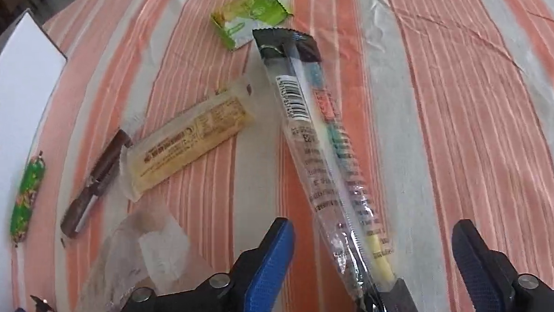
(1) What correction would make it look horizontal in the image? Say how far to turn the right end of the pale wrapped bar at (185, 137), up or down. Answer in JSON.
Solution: {"turn": "down", "degrees": 33}
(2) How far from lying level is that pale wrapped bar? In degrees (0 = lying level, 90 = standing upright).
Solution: 4 degrees
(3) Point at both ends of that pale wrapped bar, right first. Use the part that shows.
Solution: (255, 95) and (121, 184)
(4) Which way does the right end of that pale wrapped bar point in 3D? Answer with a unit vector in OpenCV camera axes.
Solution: [0.86, -0.51, 0.03]
